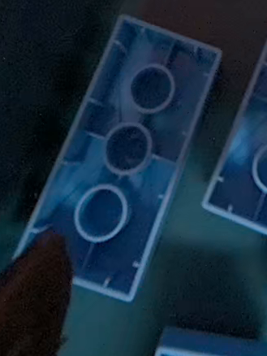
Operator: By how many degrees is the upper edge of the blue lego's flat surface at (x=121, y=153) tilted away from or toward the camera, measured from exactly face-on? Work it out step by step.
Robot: Normal (right, down, forward): (-0.11, 0.04, -0.99)
Result: 0°
